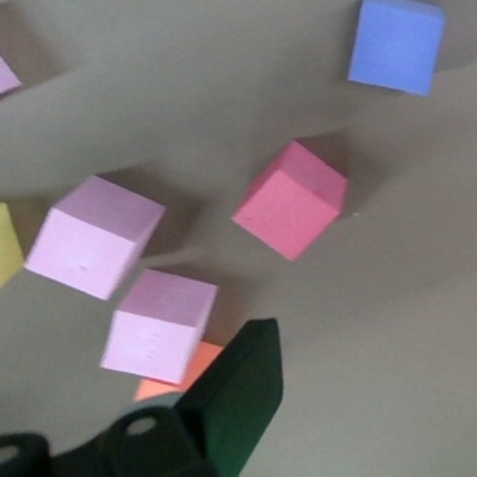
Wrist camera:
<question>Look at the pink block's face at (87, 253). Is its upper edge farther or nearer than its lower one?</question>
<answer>nearer</answer>
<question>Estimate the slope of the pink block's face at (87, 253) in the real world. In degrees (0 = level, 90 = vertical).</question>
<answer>1 degree</answer>
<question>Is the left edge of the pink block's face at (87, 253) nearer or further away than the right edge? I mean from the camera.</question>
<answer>further away</answer>
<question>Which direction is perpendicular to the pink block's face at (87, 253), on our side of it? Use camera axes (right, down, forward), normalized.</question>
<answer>(-0.23, 0.51, -0.83)</answer>
